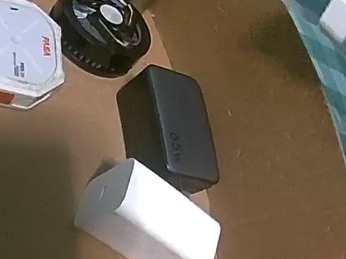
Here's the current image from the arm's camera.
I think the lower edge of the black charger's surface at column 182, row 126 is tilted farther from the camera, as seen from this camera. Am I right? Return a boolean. false
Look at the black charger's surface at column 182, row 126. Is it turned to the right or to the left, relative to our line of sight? right
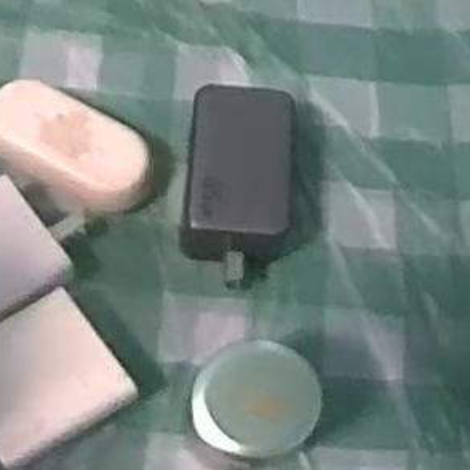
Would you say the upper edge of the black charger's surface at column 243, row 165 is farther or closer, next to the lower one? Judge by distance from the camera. farther
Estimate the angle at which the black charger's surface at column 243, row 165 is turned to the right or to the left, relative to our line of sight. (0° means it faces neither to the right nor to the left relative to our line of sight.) right by 8°
